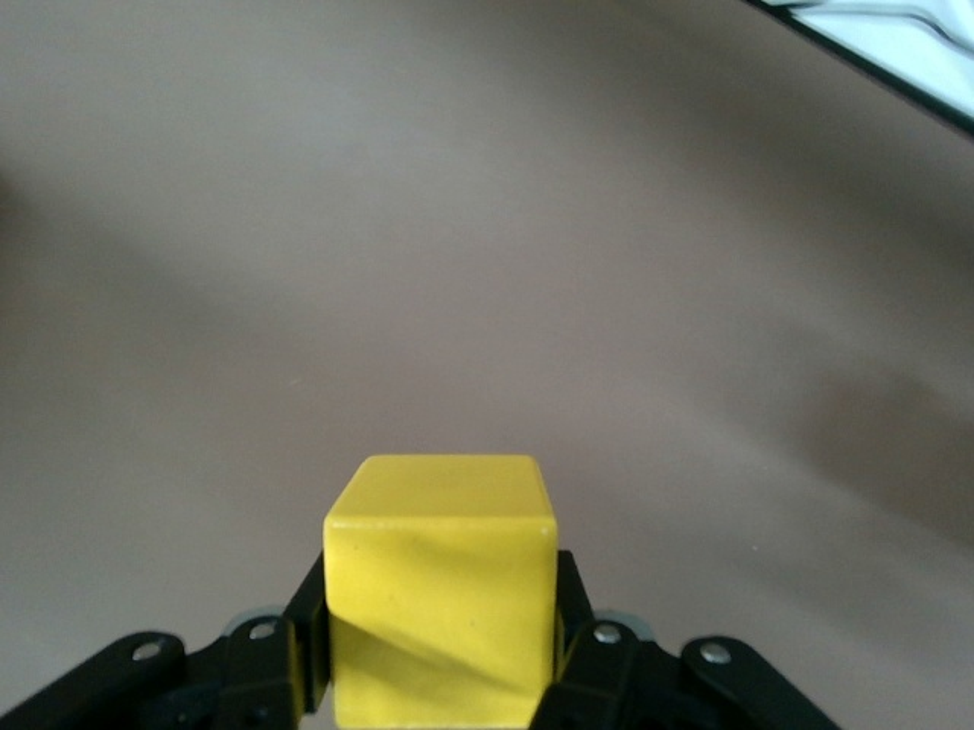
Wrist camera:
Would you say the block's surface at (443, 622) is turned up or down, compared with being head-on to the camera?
Down
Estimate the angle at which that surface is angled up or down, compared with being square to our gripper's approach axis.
0°
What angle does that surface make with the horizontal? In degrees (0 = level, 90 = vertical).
5°
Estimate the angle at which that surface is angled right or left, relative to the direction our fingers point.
1° right
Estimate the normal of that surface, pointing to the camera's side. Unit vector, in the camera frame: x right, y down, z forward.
[0.01, 0.12, -0.99]
